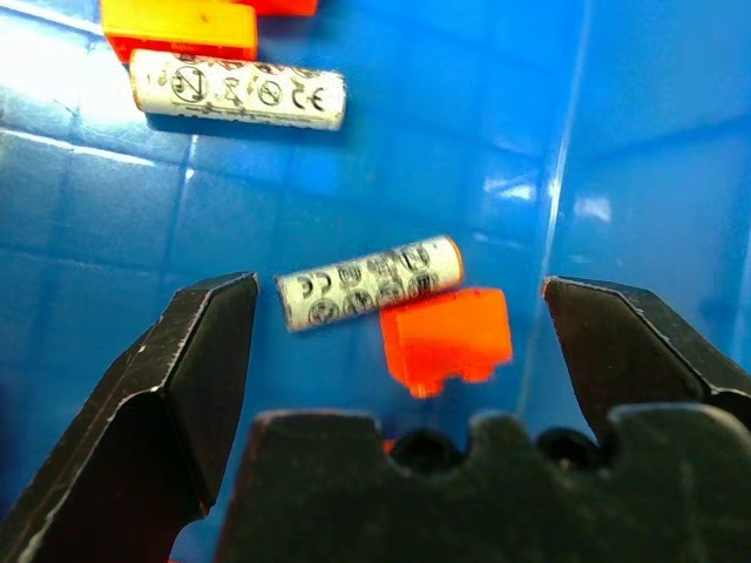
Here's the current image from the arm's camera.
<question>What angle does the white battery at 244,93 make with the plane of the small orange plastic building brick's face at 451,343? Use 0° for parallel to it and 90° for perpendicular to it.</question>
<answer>3 deg</answer>
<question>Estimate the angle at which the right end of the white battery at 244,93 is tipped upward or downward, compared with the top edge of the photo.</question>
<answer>downward by 7 deg</answer>
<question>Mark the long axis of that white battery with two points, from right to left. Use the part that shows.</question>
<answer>345,105 and 131,79</answer>
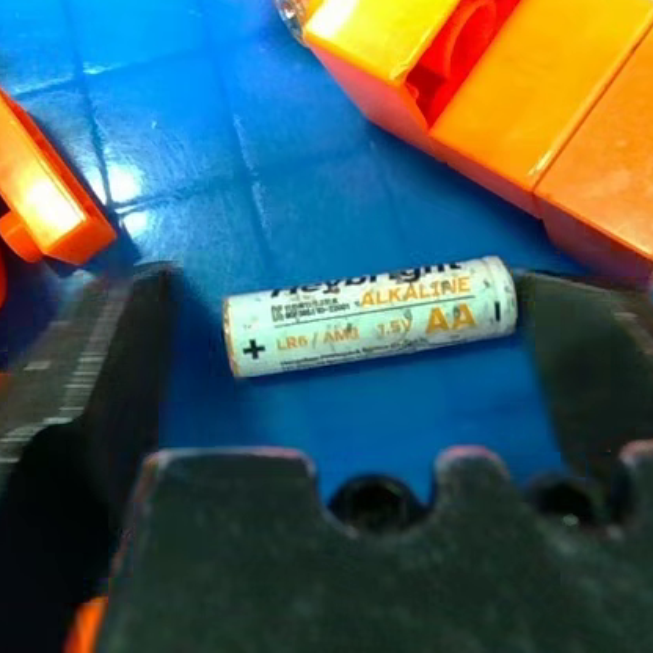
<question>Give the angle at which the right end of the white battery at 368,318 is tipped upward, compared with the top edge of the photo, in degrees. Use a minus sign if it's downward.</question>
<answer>9</answer>
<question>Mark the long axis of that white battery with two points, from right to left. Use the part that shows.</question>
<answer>516,296 and 225,340</answer>
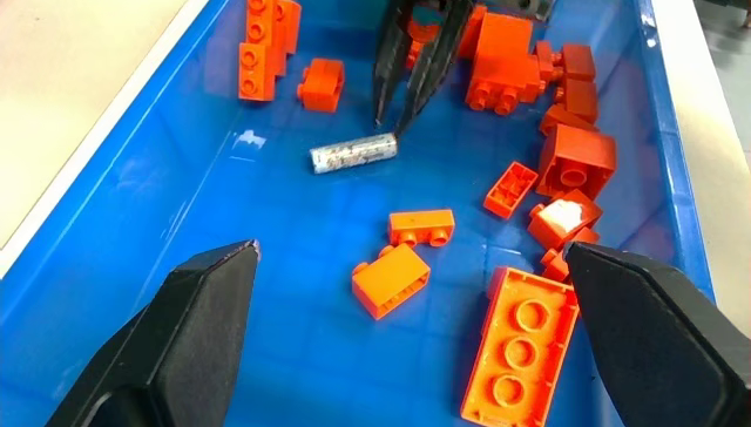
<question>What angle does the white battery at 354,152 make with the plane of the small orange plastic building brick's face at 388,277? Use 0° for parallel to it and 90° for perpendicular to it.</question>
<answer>1 deg</answer>
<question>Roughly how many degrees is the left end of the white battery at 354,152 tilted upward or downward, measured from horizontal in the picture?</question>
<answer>downward by 12 deg</answer>
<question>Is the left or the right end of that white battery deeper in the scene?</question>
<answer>the right end</answer>
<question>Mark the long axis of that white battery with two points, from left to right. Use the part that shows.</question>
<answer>312,161 and 396,144</answer>
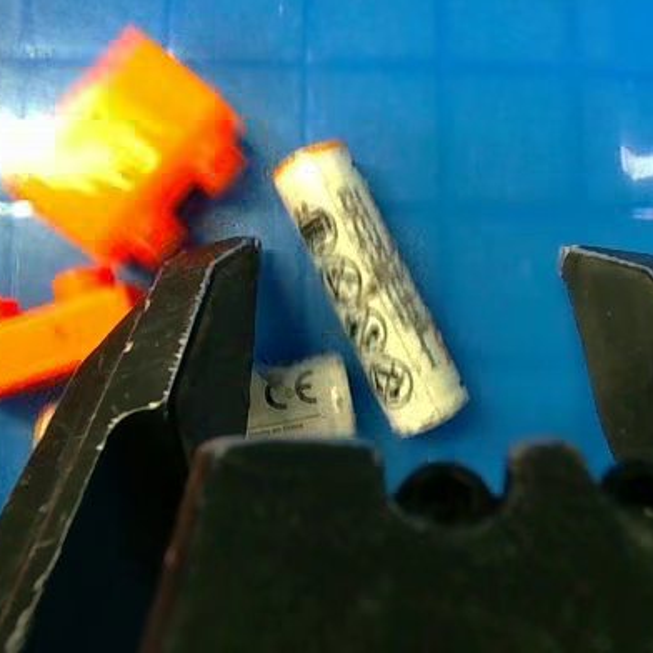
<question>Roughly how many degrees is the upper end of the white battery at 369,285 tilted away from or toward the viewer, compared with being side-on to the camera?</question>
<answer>away from the viewer by 4 deg</answer>
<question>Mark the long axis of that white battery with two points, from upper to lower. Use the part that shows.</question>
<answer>304,148 and 436,425</answer>
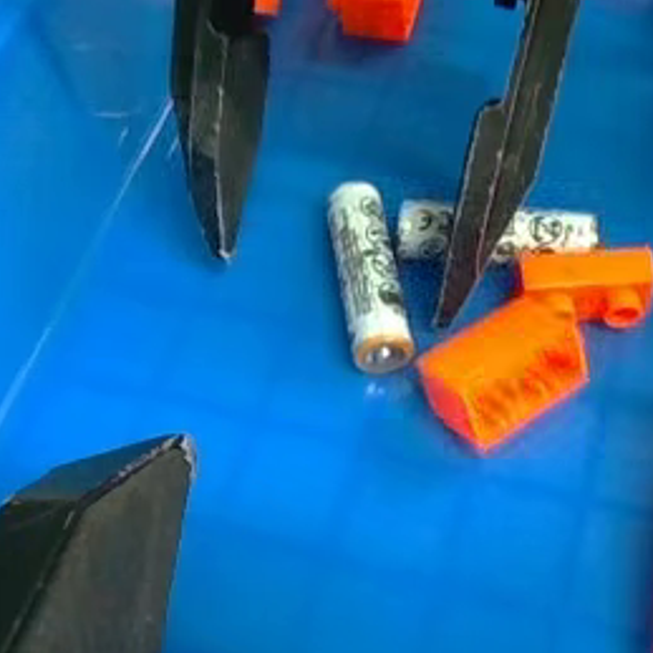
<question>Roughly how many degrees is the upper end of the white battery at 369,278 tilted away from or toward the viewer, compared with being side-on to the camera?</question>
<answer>away from the viewer by 39 deg</answer>
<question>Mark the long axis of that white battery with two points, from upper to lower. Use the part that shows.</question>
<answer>348,183 and 390,371</answer>
